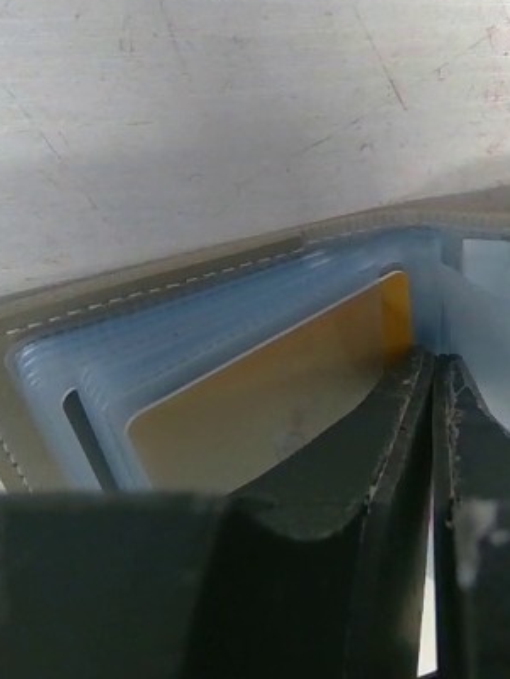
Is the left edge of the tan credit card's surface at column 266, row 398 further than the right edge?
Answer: no
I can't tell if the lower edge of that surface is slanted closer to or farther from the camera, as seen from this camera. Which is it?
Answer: farther
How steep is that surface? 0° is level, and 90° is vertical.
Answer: 11 degrees
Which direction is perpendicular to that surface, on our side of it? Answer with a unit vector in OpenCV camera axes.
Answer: (0.23, 0.47, -0.85)
